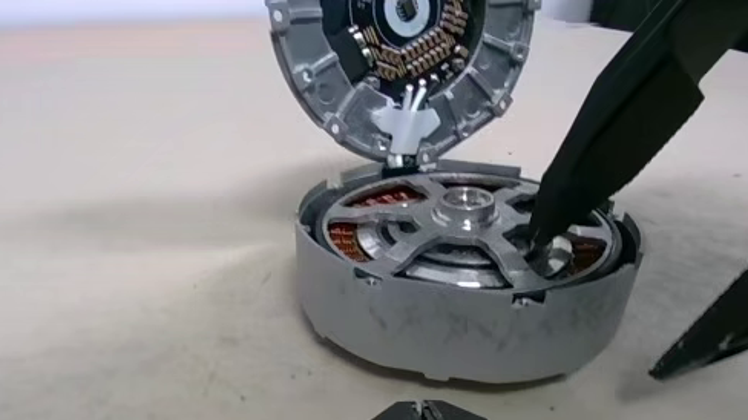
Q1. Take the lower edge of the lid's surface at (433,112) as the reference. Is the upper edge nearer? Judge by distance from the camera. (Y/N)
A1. N

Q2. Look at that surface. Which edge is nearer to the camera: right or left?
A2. the left edge

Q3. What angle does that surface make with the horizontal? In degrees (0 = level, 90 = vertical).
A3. 61°

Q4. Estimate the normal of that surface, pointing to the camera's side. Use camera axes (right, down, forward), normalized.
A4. [0.39, -0.13, -0.91]

